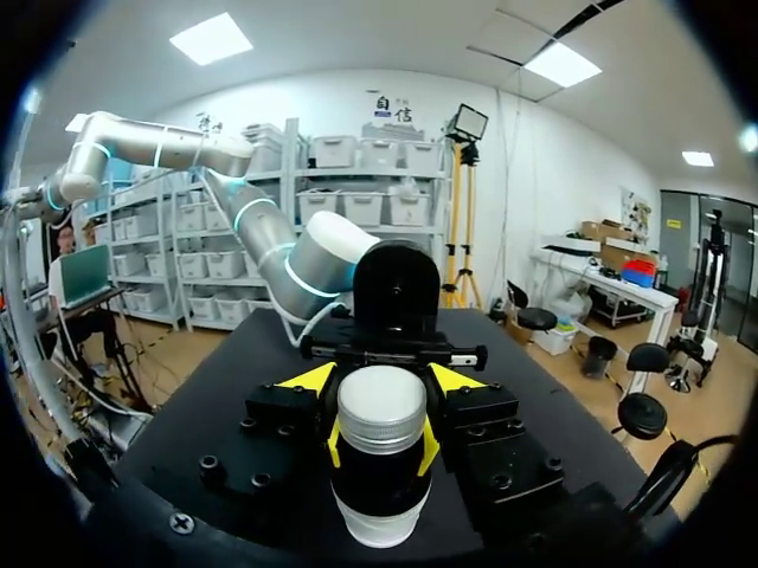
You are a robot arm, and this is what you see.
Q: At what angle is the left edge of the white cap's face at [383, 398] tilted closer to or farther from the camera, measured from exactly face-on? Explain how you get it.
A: Normal (right, down, forward): (0.01, -0.93, -0.37)
Result: 1° closer
